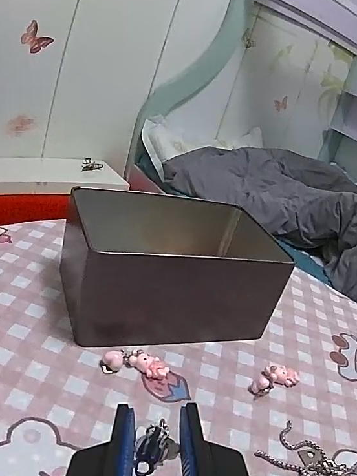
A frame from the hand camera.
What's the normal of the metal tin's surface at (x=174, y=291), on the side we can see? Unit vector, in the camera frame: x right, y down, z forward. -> x=0.35, y=0.49, z=-0.80
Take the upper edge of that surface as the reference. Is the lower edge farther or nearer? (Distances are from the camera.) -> Farther.
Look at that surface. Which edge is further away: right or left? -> The right edge.
